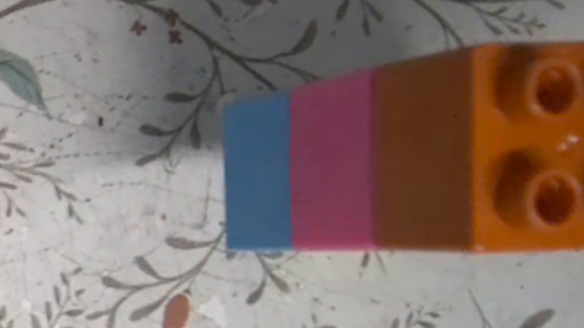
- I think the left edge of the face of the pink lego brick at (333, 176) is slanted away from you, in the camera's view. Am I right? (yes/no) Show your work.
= Normal (right, down, forward): [-0.82, 0.02, -0.58]
Result: Yes
